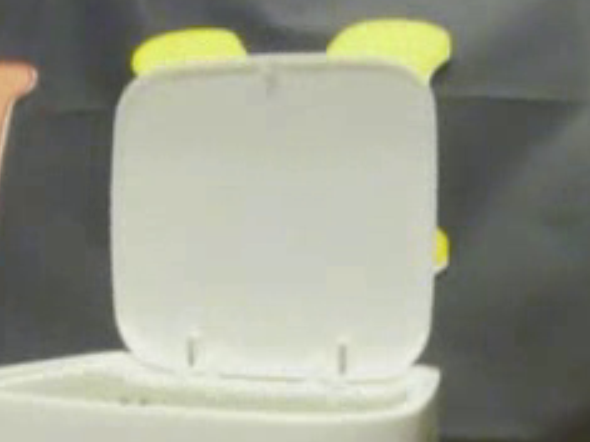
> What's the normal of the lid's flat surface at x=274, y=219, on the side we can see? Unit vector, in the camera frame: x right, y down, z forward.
(-0.28, -0.06, -0.96)
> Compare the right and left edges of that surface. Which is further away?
left
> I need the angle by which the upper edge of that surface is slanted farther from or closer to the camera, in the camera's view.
4 deg farther
